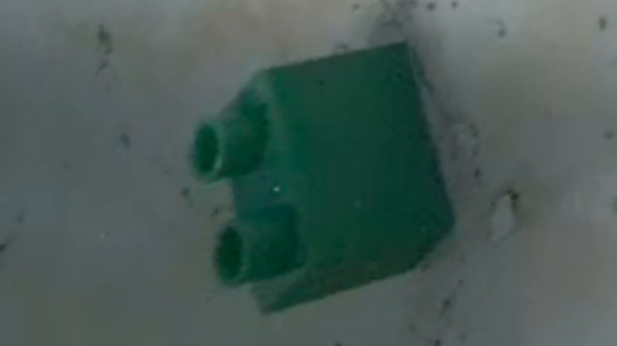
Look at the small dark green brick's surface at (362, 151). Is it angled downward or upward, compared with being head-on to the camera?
up
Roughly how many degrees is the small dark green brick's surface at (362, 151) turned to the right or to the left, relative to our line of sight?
20° right
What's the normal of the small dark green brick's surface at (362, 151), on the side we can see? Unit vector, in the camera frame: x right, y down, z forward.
[0.31, -0.30, -0.90]
